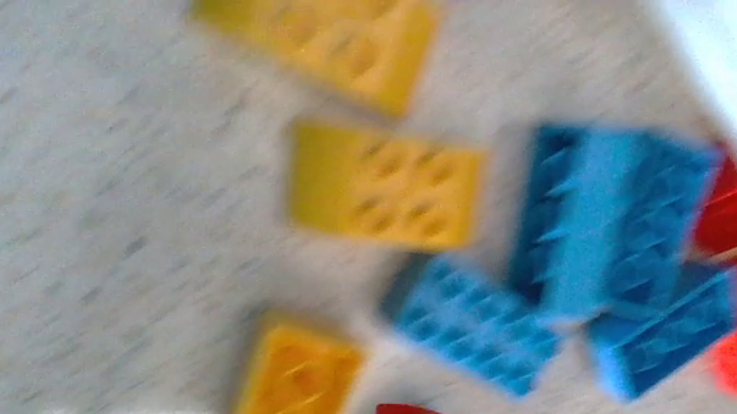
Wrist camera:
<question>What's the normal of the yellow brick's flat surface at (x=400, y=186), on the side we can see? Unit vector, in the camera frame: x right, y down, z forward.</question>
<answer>x=0.27, y=0.14, z=-0.95</answer>
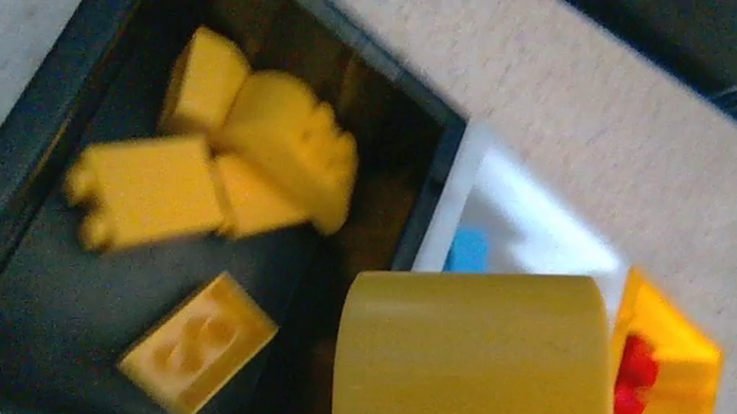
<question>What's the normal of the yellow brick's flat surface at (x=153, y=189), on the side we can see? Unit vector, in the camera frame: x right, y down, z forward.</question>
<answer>x=0.50, y=-0.19, z=-0.85</answer>
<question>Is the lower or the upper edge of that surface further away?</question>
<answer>Upper.</answer>
